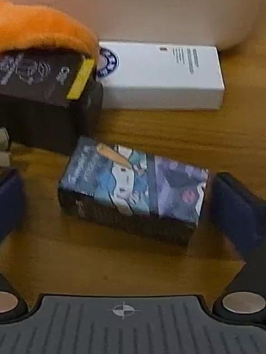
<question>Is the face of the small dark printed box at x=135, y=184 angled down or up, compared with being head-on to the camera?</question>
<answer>Up.</answer>
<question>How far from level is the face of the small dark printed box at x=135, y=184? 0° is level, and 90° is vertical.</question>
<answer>2°.</answer>
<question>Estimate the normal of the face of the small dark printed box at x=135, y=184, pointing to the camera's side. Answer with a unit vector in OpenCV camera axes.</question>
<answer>x=0.02, y=-0.52, z=-0.85</answer>
